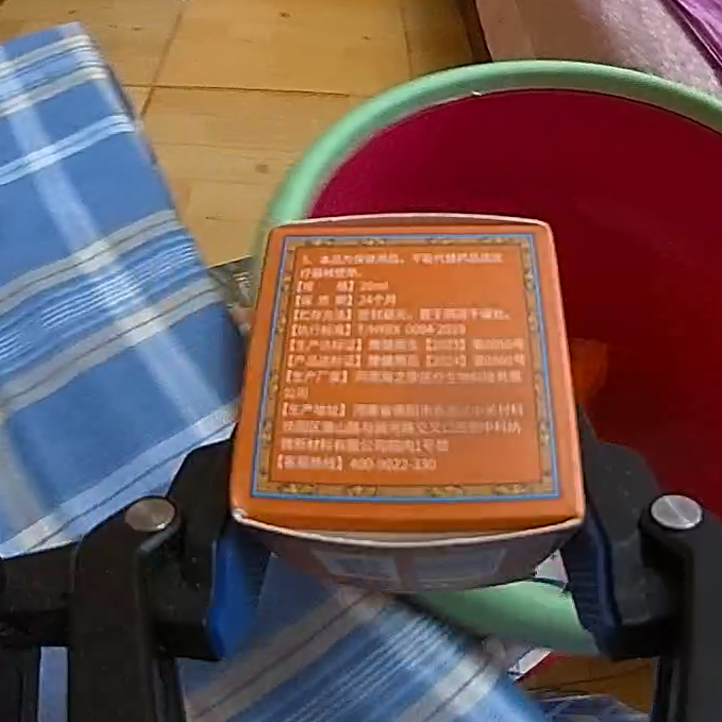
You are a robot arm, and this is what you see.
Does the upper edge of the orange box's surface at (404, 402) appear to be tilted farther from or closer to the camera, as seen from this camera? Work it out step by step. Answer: Normal (right, down, forward): x=-0.11, y=-0.41, z=-0.90
Result: Farther
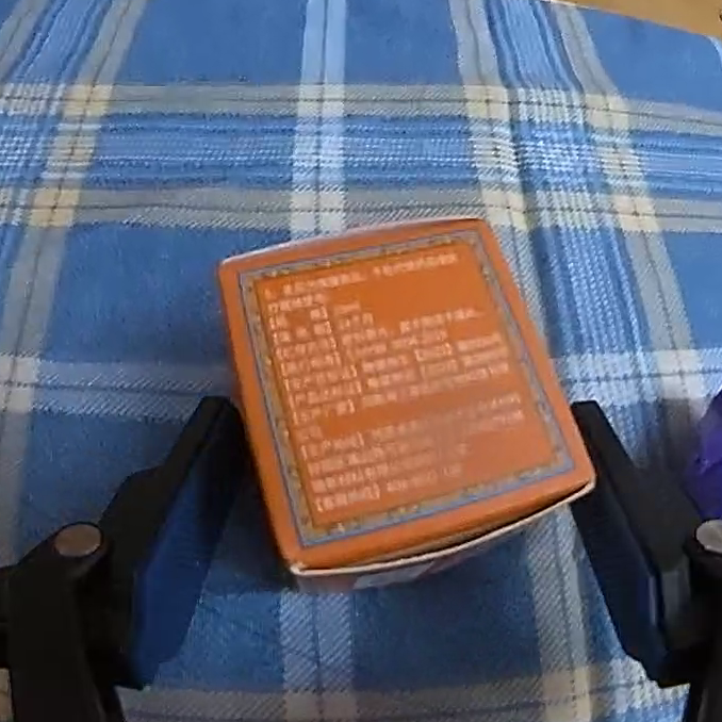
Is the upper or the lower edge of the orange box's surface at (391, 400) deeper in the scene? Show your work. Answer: Normal (right, down, forward): x=0.04, y=-0.41, z=-0.91
Result: Upper
